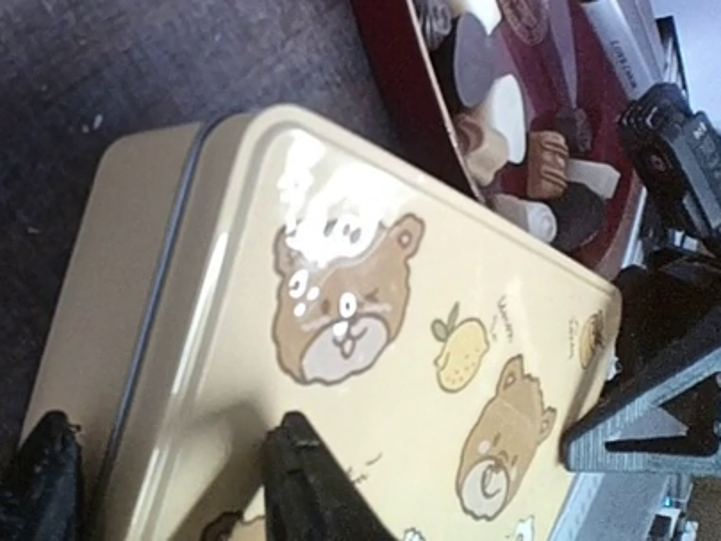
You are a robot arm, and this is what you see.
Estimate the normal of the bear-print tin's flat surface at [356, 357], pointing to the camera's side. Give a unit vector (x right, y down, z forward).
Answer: [0.74, 0.10, -0.67]
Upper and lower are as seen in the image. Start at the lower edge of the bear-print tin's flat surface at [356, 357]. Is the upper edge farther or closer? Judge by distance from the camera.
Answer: Closer.
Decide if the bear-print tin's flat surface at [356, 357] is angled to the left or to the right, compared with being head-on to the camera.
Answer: Right.
